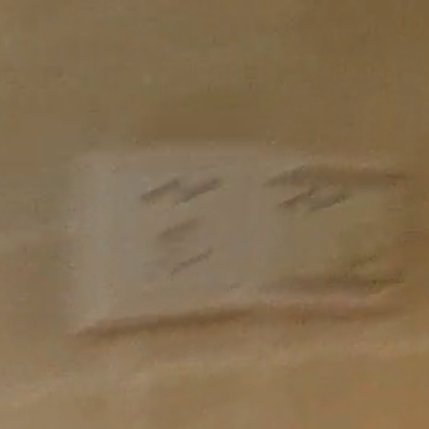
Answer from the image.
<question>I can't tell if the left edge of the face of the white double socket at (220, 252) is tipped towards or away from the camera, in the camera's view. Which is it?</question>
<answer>towards</answer>
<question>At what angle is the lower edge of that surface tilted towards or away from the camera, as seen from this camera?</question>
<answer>2° away</answer>
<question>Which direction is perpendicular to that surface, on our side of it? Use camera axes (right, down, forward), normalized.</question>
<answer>(0.45, -0.01, -0.89)</answer>
